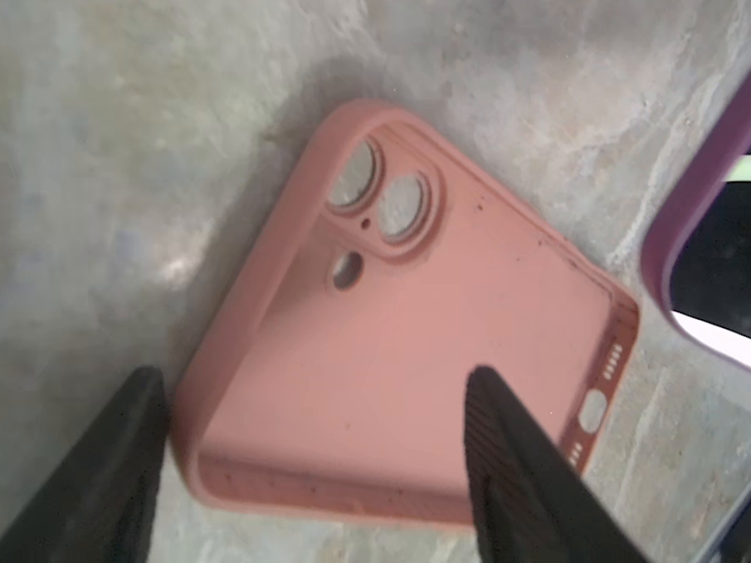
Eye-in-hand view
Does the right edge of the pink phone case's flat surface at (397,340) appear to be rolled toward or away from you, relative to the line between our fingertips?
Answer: away from me
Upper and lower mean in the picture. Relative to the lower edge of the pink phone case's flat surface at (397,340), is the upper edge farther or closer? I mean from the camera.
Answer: closer
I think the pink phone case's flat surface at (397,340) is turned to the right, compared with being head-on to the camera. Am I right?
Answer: yes
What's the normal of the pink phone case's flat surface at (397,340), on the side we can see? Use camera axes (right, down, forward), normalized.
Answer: [0.63, 0.42, -0.65]
